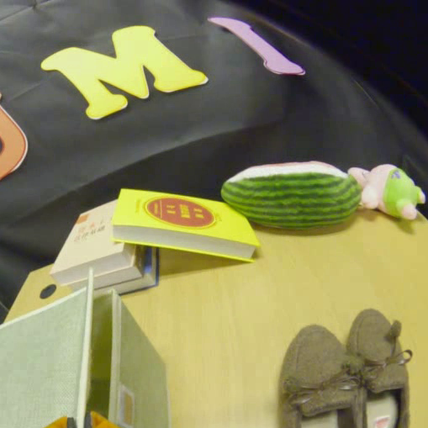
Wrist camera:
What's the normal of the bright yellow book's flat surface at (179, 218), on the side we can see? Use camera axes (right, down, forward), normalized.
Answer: x=0.25, y=-0.86, z=-0.44
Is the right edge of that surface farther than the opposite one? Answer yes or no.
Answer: Yes.
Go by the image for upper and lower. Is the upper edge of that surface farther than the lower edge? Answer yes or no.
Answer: Yes.
